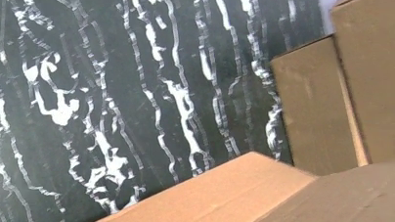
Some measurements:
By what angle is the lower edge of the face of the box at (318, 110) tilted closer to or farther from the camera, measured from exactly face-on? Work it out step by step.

Normal (right, down, forward): x=-0.39, y=0.11, z=-0.91
Result: 7° farther from the camera

